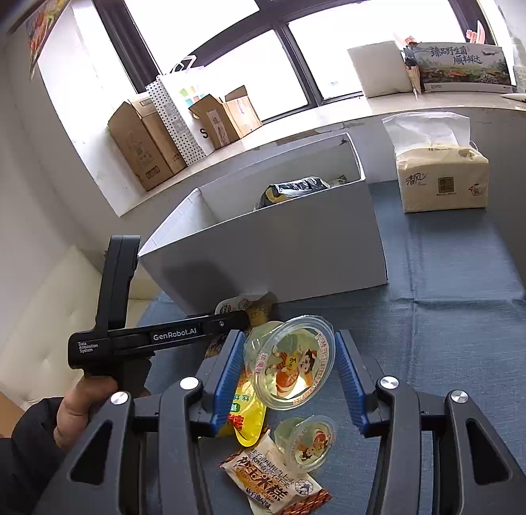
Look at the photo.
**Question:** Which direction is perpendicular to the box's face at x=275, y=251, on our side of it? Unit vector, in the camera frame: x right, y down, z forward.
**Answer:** (-0.21, 0.64, -0.74)

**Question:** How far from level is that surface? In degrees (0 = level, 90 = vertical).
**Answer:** 90 degrees

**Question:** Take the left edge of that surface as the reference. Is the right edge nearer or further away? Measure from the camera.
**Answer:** nearer

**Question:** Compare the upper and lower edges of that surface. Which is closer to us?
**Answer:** upper

